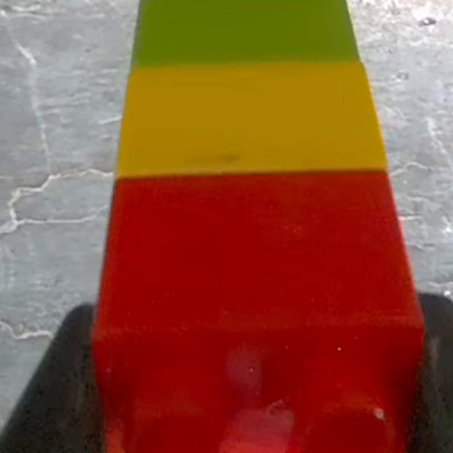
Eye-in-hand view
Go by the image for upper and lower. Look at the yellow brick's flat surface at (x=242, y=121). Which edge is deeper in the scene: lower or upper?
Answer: upper
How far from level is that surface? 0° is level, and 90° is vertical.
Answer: 87 deg
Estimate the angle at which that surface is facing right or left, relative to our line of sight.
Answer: left by 1 deg
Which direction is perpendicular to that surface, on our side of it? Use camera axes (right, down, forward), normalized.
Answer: x=-0.02, y=-0.66, z=-0.75
